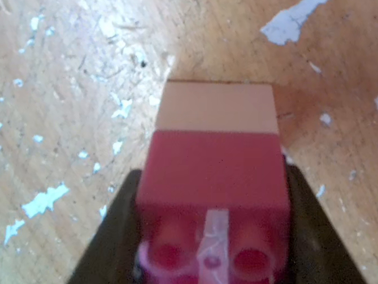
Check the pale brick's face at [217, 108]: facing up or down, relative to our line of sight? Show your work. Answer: Normal (right, down, forward): (-0.07, -0.56, -0.83)
Result: up
